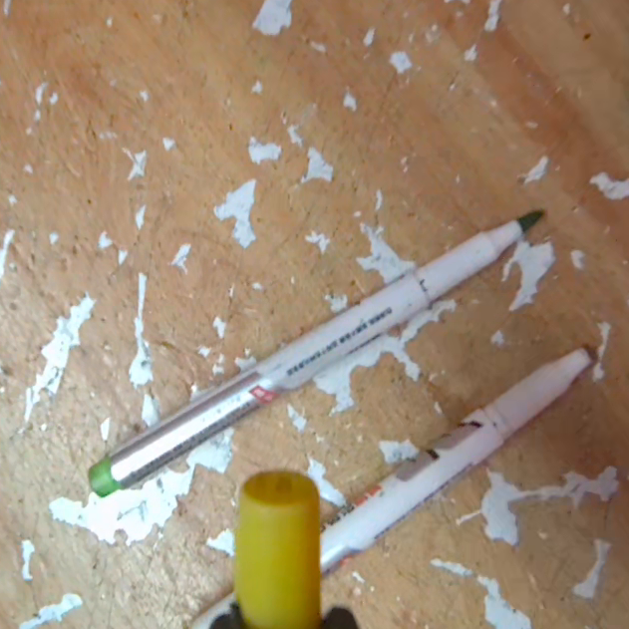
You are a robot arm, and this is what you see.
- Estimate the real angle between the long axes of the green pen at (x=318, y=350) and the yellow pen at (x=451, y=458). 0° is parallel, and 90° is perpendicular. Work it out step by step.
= Ends: left (x=91, y=486); right (x=542, y=216)
Axis, right to left (right, down, forward): x=-0.87, y=0.49, z=0.06
Other ends: right (x=589, y=352); left (x=316, y=561)
Other axis, left to right: x=0.81, y=-0.58, z=-0.01
Result: 7 degrees
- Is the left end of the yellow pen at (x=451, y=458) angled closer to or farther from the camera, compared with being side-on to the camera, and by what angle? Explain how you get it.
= Ends: left (x=316, y=561); right (x=589, y=352)
Axis, right to left (right, down, forward): x=-0.81, y=0.58, z=0.01
Result: Closer to the camera by 2 degrees
